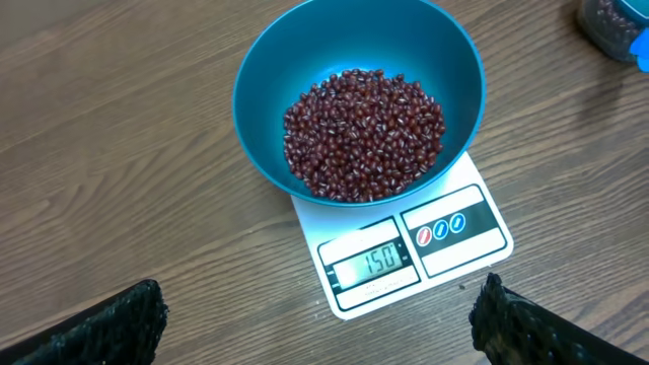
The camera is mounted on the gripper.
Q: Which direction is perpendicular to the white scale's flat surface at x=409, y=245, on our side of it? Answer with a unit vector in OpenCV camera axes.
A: x=-0.12, y=-0.23, z=-0.97
